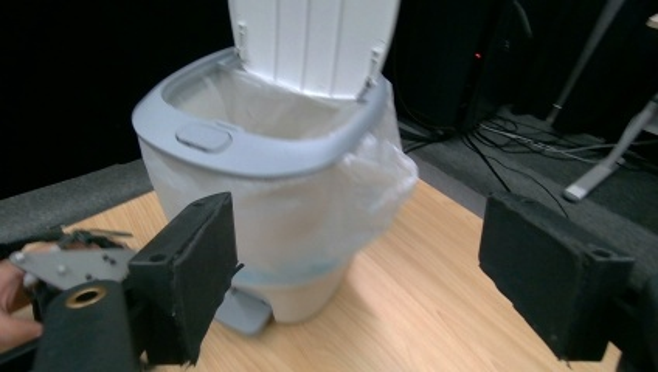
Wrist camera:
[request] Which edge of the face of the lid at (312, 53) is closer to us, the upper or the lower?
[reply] Upper
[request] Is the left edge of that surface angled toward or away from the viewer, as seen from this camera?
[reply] Away
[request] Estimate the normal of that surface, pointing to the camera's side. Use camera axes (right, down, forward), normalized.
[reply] (-0.37, 0.55, -0.75)
